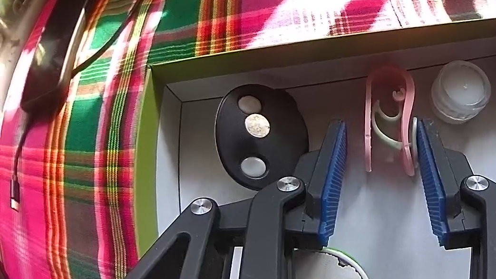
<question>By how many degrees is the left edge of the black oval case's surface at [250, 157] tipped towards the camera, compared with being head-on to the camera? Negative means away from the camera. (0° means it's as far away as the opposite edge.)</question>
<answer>8</answer>
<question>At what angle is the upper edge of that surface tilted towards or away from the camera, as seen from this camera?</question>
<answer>0 degrees</answer>
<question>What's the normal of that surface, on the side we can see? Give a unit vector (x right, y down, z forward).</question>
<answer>x=0.13, y=-0.06, z=-0.99</answer>
